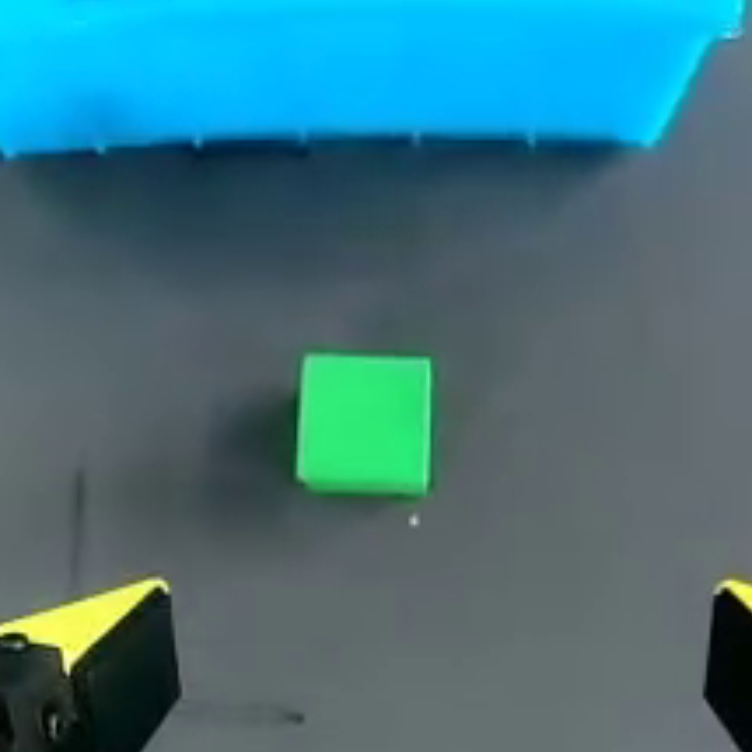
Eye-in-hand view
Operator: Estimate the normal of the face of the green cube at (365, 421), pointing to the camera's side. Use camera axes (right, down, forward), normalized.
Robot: (0.01, -0.21, -0.98)
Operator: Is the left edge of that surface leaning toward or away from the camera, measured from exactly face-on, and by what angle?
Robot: away from the camera by 1 deg
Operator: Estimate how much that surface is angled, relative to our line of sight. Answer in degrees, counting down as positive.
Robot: -9
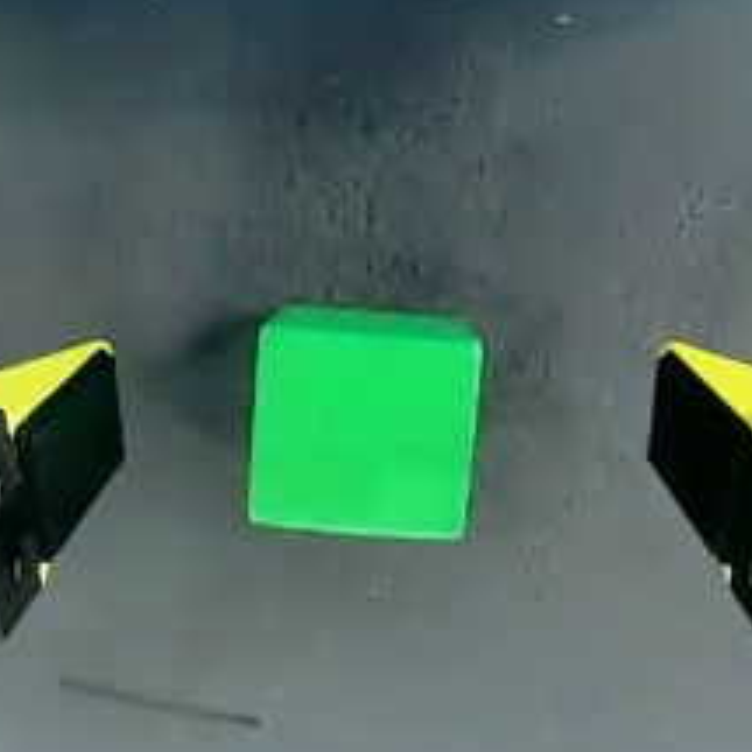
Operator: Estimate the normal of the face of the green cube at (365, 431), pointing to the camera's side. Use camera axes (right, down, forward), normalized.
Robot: (0.02, 0.20, -0.98)
